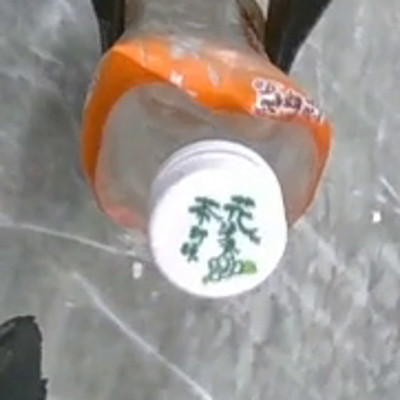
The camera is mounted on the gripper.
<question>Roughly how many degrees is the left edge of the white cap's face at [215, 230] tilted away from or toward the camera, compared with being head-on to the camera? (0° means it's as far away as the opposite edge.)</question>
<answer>toward by 5 deg</answer>
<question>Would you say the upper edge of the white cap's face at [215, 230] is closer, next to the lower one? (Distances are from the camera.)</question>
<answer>yep</answer>
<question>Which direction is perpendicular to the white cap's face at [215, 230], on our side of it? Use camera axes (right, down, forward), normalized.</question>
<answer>[0.07, 0.32, -0.95]</answer>
